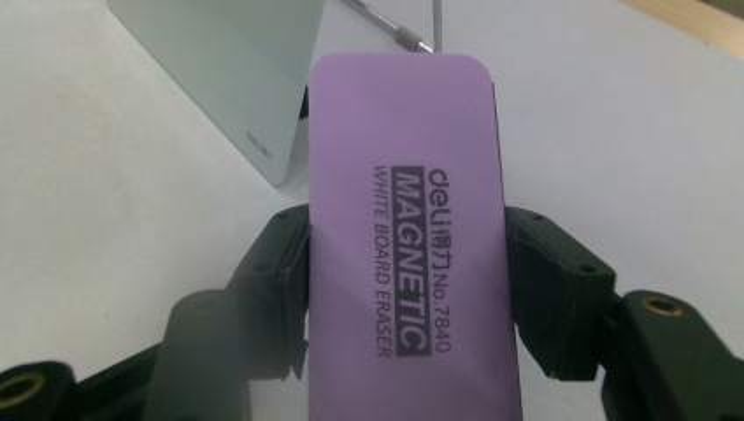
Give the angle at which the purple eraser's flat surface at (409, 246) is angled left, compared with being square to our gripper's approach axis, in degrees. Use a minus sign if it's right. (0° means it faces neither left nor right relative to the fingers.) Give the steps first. Normal (right, down, forward): x=0.00, y=-0.16, z=-0.99
Fingers: x=-0.01, y=-0.30, z=0.96
Result: 1
